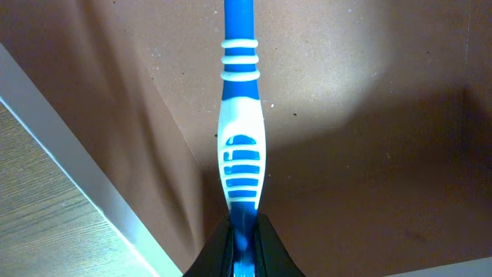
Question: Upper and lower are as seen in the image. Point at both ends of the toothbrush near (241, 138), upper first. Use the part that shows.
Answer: (240, 0) and (243, 276)

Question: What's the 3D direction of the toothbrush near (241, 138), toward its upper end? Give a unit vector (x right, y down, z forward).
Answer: x=0.00, y=-0.98, z=-0.19

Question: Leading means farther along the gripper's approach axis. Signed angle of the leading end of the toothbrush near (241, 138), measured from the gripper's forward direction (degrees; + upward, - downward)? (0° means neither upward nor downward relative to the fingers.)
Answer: 75

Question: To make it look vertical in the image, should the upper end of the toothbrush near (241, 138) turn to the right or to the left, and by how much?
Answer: 0°

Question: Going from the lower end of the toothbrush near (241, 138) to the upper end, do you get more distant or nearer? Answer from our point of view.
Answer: nearer

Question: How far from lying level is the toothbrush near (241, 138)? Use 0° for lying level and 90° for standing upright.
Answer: 18°

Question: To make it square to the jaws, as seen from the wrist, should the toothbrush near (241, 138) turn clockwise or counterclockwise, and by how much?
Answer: turn it CW by 1°

